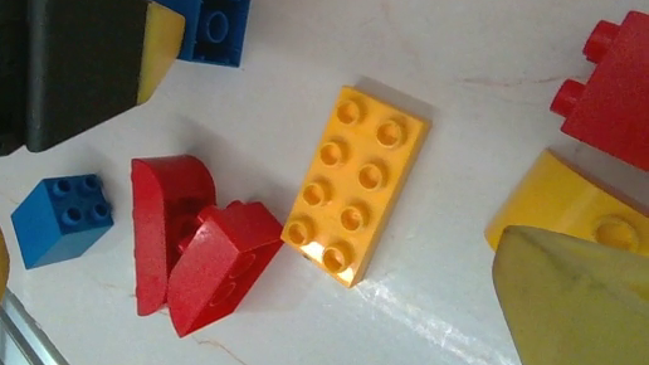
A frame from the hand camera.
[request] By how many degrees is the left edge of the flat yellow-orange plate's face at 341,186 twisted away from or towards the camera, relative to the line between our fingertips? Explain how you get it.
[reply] Normal (right, down, forward): (-0.48, 0.09, -0.87)
Line between the fingertips: (0.99, -0.01, 0.15)
Result: away by 37°
